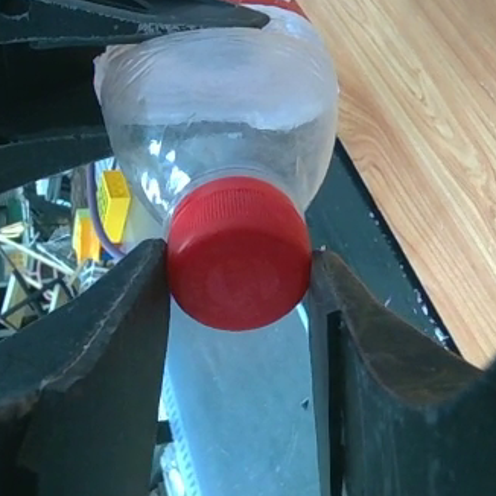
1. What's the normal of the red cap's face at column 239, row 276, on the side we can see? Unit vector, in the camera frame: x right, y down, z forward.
(0.02, 0.45, -0.89)
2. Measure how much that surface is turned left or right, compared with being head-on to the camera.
1° right
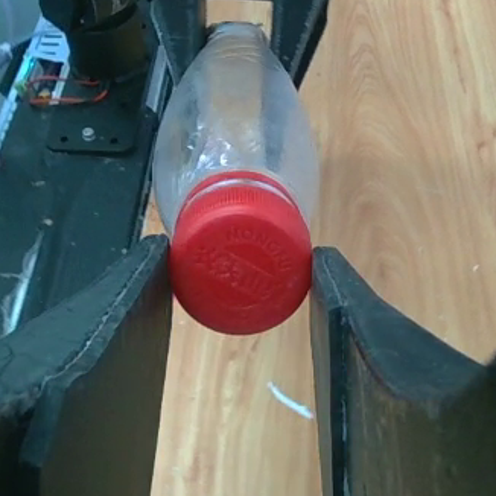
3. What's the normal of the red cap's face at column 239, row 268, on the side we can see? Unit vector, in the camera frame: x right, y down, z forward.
(-0.03, 0.35, -0.94)
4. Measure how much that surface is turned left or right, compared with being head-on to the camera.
2° left
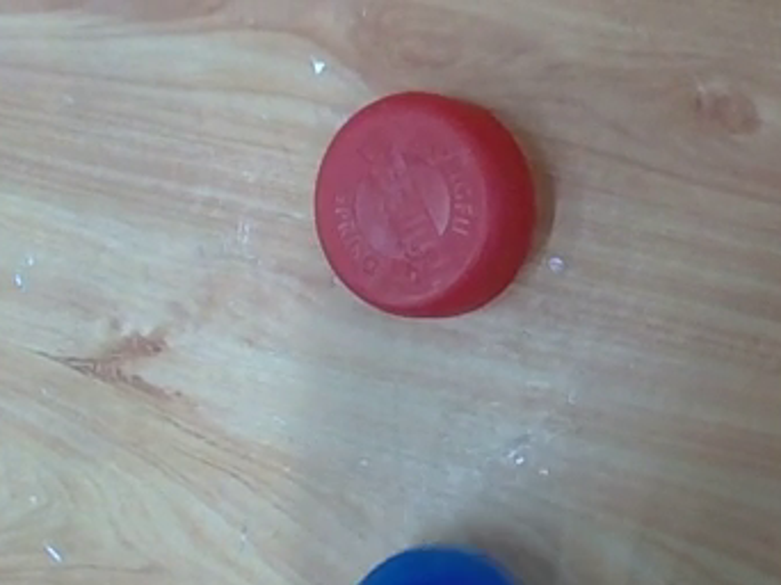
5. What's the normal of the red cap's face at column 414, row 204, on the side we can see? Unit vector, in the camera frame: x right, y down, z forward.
(-0.41, 0.03, -0.91)
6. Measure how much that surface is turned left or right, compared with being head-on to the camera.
23° left
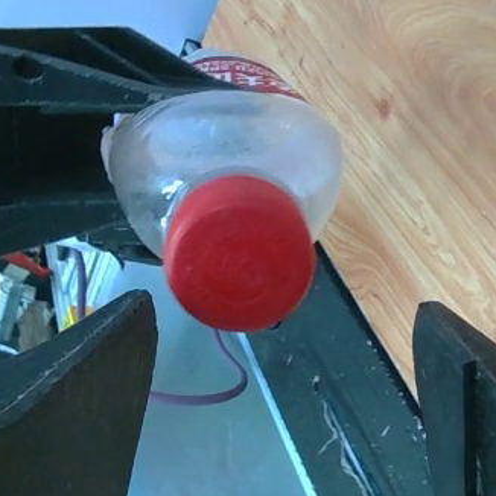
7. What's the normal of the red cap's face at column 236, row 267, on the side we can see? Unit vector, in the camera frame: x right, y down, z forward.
(0.03, 0.27, -0.96)
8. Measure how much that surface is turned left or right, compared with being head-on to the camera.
1° right
